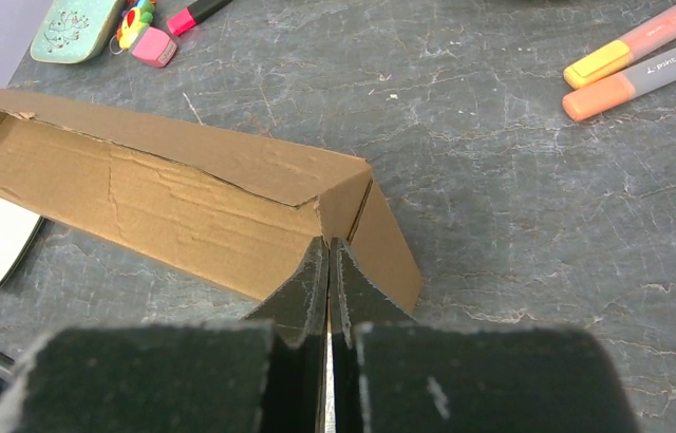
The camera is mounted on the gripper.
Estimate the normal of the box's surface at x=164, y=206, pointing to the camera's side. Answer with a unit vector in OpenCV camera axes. x=-0.28, y=-0.36, z=-0.89
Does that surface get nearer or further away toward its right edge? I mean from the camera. Nearer.
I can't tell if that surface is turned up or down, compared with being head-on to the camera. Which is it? Up.
